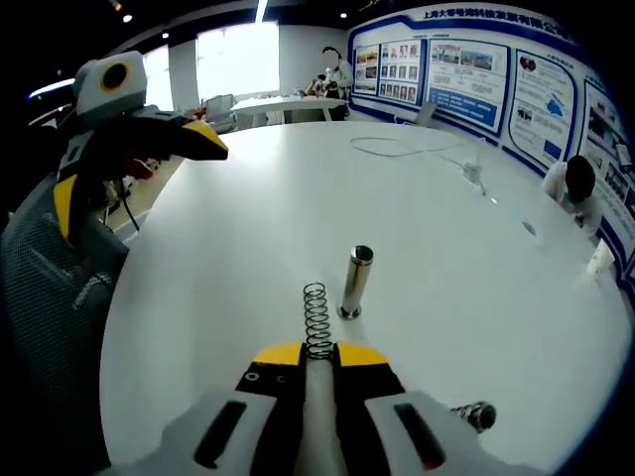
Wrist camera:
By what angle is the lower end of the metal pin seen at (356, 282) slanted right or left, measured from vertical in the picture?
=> Left by 13 degrees.
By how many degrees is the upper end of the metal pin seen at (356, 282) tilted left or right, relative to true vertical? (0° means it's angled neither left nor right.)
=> 0 degrees.
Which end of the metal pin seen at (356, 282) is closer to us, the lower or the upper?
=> Upper.
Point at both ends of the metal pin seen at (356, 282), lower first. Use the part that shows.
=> (347, 318) and (364, 245)
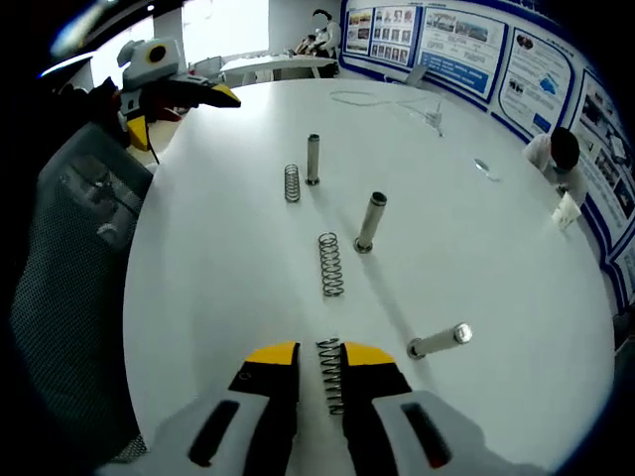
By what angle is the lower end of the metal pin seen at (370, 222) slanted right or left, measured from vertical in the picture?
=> Left by 19 degrees.
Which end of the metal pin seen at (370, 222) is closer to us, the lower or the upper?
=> Upper.
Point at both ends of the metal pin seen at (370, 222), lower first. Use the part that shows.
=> (360, 253) and (380, 192)
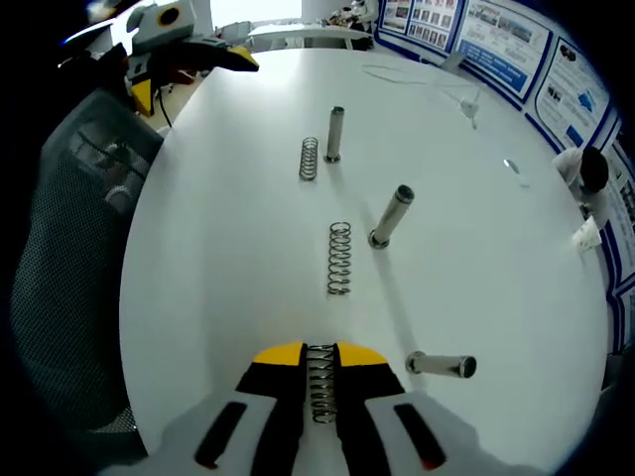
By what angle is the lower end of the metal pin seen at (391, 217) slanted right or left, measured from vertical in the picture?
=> Left by 29 degrees.
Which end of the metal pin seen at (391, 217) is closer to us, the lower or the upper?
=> Upper.
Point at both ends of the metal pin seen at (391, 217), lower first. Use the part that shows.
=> (373, 247) and (408, 186)
